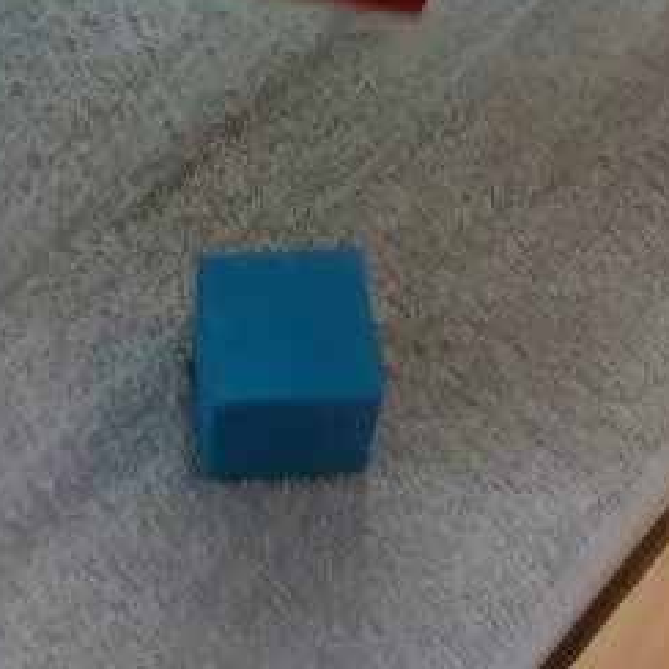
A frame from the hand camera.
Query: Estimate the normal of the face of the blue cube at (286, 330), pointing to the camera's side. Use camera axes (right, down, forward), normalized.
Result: x=0.07, y=-0.43, z=-0.90
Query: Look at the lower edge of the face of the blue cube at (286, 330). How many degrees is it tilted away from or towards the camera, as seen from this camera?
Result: 26 degrees towards
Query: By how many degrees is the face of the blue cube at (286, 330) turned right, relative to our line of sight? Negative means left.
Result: 3
